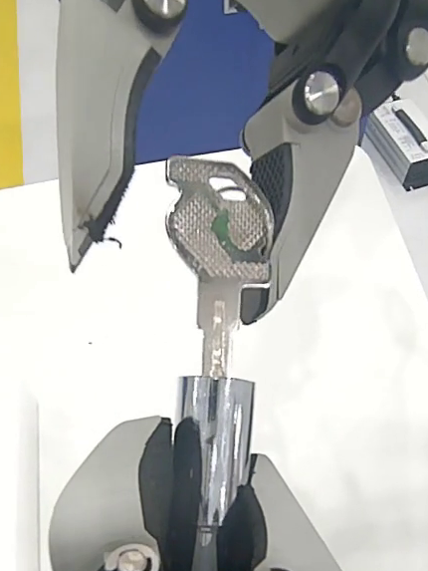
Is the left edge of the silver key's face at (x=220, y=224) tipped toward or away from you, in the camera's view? toward me
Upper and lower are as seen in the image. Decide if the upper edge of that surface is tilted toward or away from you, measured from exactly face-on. away from me
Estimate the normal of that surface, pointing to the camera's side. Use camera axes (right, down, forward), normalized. [0.19, -0.32, -0.93]
